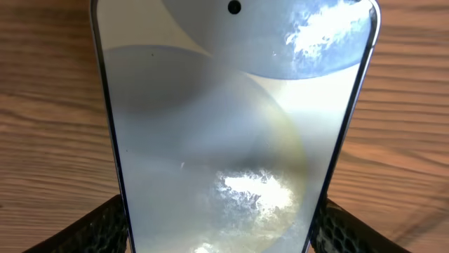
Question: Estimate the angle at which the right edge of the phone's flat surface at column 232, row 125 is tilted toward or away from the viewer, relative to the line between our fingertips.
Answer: 1° toward.

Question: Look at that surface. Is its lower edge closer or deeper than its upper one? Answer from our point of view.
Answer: Deeper.

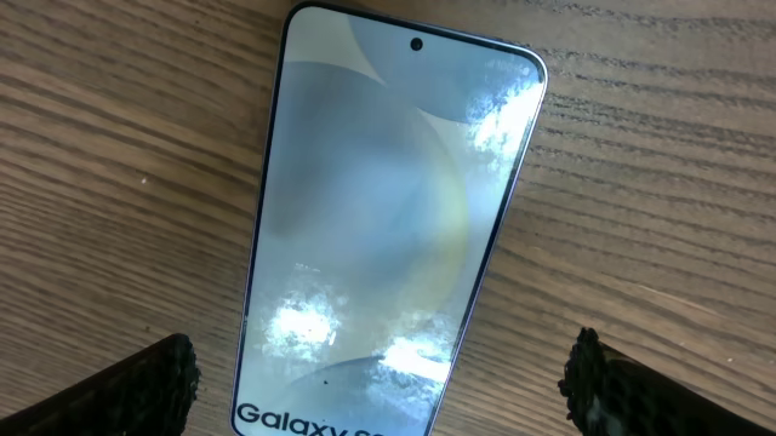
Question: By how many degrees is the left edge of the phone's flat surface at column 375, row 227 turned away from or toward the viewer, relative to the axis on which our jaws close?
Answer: 3° away.

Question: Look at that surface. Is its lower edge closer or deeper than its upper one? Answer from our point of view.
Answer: Deeper.

